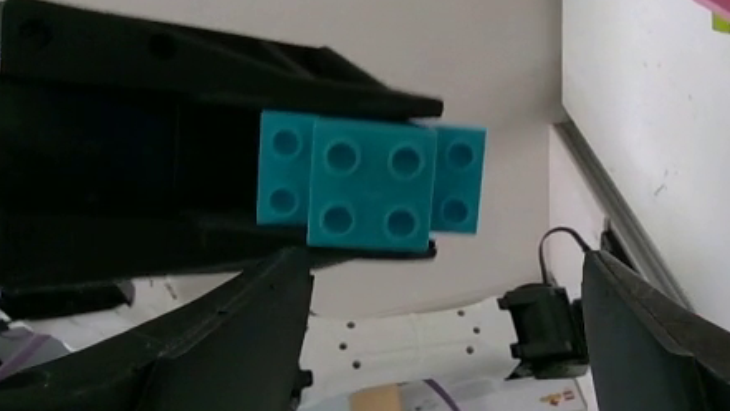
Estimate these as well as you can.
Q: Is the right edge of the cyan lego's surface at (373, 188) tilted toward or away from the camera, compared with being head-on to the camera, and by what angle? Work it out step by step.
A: Normal (right, down, forward): (-0.09, 0.23, -0.97)
Result: toward the camera by 5°
